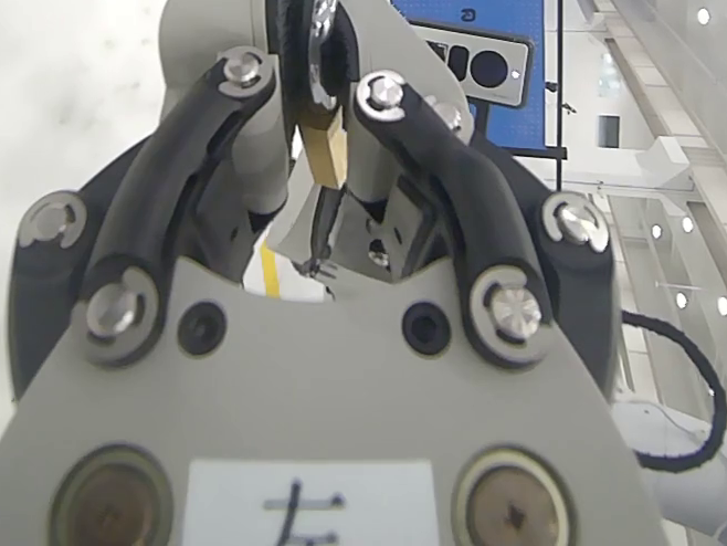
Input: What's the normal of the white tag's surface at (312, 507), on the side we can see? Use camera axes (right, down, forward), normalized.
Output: x=0.08, y=-0.41, z=-0.91
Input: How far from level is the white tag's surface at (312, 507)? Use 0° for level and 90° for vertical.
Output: 79 deg.
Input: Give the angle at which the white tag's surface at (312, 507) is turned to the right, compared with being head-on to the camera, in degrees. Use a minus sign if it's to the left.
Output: 1
